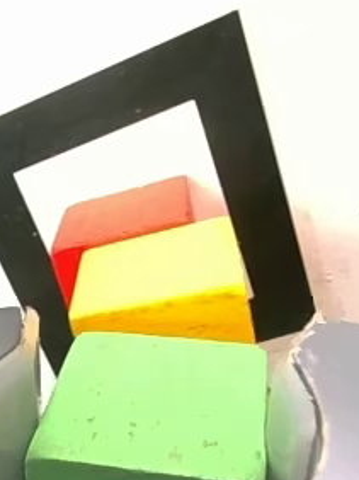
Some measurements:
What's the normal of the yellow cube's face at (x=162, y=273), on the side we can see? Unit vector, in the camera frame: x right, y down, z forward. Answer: x=-0.20, y=-0.87, z=-0.45
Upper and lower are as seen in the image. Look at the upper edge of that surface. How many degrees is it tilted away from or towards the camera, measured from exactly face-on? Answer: Away by 60°.
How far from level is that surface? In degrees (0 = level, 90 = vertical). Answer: 84°.
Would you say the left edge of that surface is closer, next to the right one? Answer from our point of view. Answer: No.
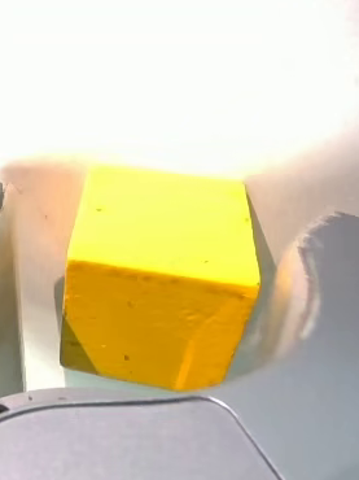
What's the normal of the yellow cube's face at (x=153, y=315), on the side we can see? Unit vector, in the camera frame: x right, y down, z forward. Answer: x=-0.01, y=0.56, z=-0.83
